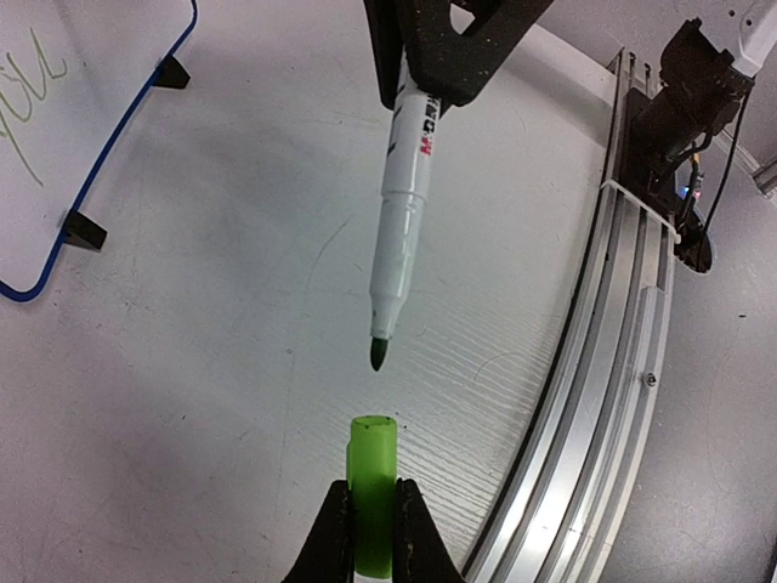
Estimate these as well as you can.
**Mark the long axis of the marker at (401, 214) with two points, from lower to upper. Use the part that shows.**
(376, 369) and (424, 58)

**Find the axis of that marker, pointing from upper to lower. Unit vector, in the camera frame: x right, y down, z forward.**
x=-0.15, y=0.99, z=-0.03

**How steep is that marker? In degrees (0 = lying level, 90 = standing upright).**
22 deg

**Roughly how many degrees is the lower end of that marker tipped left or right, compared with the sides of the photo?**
9 deg left

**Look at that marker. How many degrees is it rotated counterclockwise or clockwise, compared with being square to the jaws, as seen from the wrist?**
10 deg clockwise

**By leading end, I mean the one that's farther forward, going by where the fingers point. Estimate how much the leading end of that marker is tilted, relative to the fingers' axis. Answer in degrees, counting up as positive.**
62

